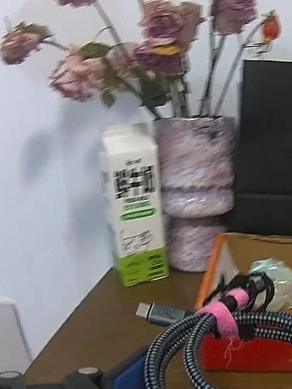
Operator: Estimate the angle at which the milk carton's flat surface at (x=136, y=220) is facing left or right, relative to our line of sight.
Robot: right by 16 degrees
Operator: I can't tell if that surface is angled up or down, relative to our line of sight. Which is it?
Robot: down
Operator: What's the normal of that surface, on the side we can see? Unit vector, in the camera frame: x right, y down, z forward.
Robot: (0.28, 0.16, -0.95)
